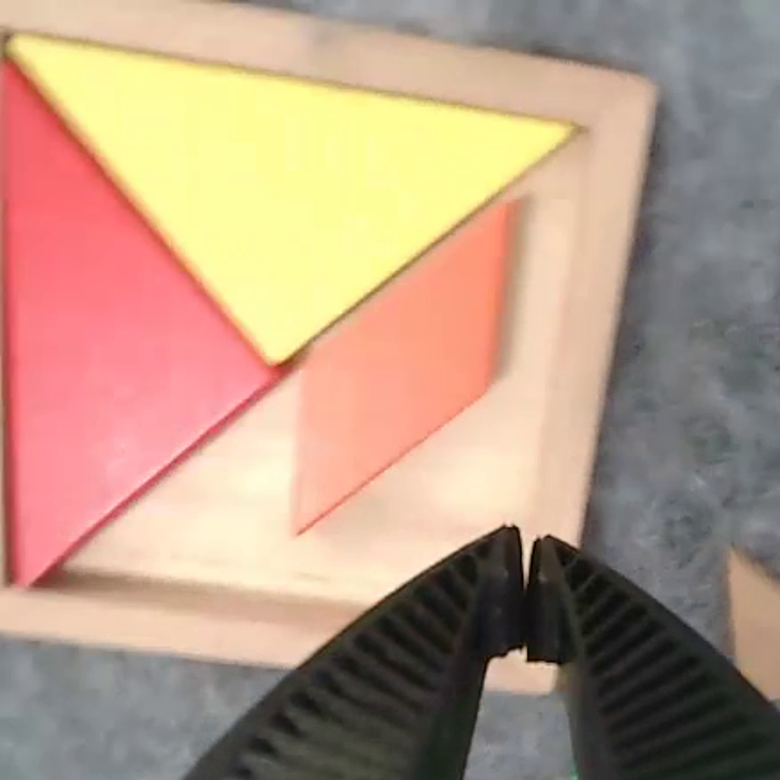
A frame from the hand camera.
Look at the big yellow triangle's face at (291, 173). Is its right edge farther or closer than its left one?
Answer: closer
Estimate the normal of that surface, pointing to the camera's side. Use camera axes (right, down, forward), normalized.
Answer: (-0.19, 0.09, -0.98)
